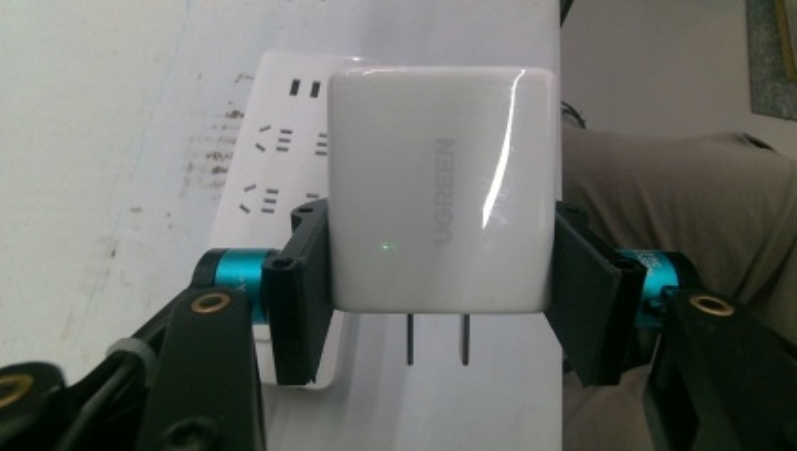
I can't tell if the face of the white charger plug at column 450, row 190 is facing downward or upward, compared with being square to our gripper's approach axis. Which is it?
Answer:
upward
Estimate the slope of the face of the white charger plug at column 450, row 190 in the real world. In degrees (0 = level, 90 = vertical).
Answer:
25°
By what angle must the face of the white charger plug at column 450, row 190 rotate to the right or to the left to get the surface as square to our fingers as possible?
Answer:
turn it to the right by 1°
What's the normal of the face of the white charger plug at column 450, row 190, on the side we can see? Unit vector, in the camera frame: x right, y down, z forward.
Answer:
(-0.02, 0.12, -0.99)
